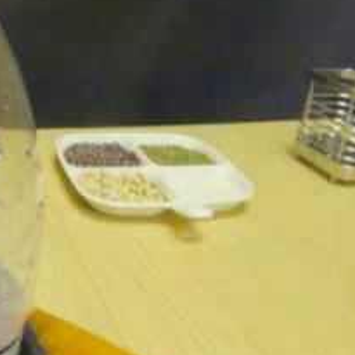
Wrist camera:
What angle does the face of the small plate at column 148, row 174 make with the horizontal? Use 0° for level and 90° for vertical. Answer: 2°
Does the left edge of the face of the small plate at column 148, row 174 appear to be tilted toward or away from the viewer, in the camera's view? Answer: Toward
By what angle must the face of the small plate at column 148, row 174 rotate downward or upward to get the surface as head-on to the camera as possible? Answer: Turn it down by 66°
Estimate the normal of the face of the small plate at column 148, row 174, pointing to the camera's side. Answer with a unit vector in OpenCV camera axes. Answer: [0.20, -0.90, -0.39]
